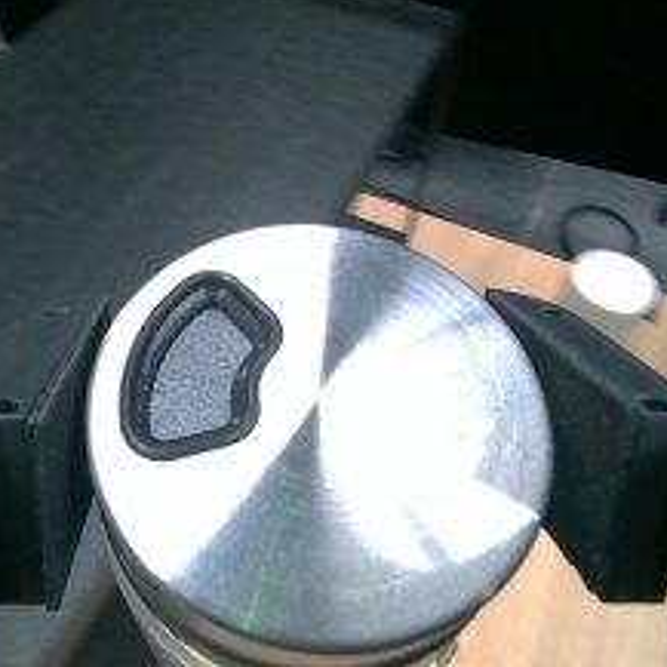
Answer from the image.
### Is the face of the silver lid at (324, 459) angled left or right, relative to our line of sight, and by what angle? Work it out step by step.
Normal (right, down, forward): [0.12, -0.51, -0.85]
Result: 7° right

